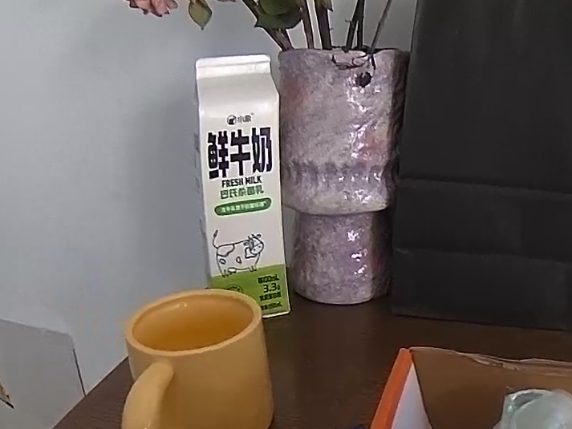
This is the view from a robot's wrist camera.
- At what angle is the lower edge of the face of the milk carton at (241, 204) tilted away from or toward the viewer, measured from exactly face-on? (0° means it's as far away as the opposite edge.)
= 12° away.
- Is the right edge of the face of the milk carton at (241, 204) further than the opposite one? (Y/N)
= Y
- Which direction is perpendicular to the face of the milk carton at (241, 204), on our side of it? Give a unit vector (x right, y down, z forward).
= (0.25, 0.22, -0.94)
